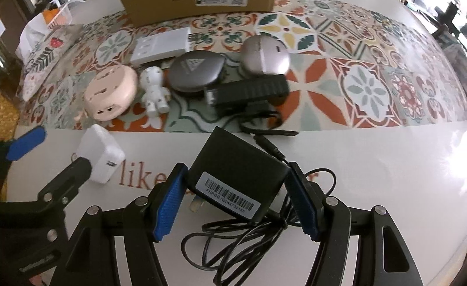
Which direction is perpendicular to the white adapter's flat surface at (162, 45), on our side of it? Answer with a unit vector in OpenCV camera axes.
[-0.07, -0.33, -0.94]

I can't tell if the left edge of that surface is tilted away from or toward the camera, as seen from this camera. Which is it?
away

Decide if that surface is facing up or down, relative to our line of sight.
up

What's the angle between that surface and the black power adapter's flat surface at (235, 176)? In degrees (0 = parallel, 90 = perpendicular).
10 degrees

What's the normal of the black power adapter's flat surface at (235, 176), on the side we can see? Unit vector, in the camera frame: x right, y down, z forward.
[-0.09, -0.16, -0.98]

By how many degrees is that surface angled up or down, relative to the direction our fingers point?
32 degrees up

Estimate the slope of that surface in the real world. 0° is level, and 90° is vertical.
9 degrees

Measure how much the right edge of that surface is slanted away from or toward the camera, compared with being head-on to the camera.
4 degrees toward

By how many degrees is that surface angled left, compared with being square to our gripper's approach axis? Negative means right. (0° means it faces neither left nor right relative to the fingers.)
5

